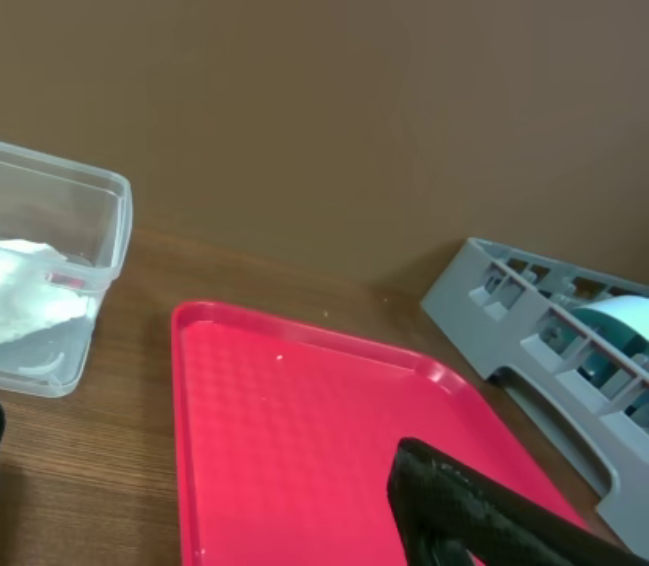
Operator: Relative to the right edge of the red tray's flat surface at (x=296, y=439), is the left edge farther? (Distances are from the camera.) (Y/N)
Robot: N
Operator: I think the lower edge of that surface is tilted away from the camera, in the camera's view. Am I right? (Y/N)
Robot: N
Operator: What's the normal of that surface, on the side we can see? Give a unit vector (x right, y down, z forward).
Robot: [0.41, -0.83, -0.38]
